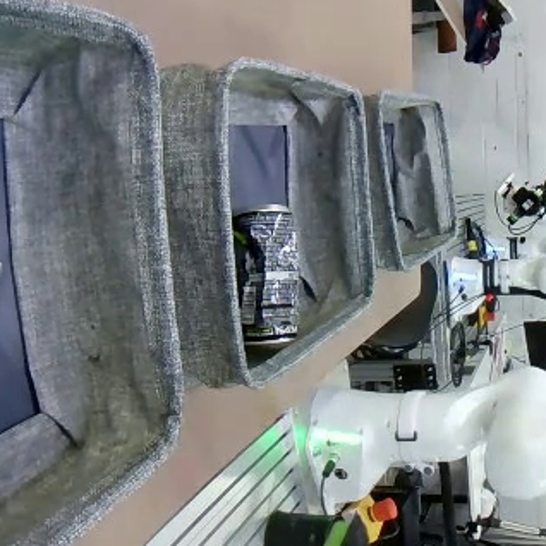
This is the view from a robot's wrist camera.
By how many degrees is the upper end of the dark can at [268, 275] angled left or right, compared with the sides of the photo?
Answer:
1 degree left.
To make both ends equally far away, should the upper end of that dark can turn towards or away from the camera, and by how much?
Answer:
Turn it 4 degrees towards the camera.
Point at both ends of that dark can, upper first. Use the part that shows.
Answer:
[268, 205] and [270, 344]
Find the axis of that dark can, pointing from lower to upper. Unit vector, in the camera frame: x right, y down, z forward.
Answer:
(-0.03, -1.00, 0.06)
